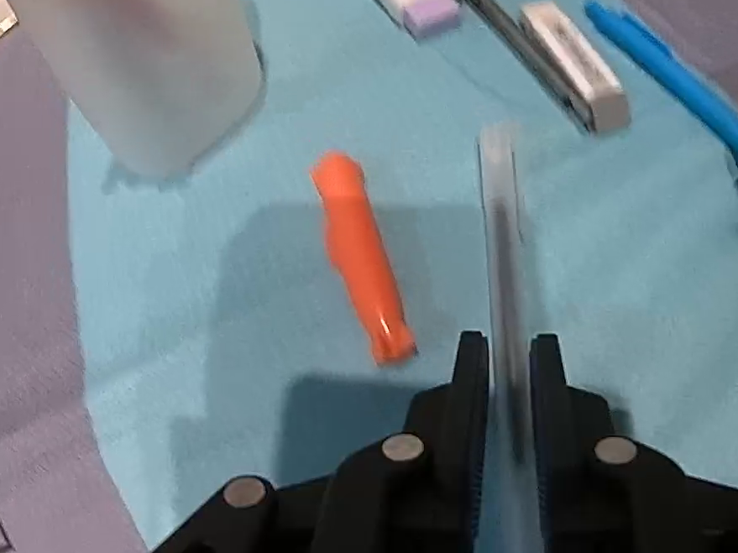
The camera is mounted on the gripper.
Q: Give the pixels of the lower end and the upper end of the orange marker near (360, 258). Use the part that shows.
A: (397, 361) and (328, 152)
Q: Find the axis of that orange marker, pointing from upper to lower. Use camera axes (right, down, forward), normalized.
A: (0.29, 0.85, -0.43)
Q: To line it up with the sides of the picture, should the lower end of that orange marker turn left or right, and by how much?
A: turn it 18° left
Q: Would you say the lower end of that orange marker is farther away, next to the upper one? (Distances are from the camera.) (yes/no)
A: no
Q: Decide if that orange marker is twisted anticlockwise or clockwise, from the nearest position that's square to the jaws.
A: anticlockwise
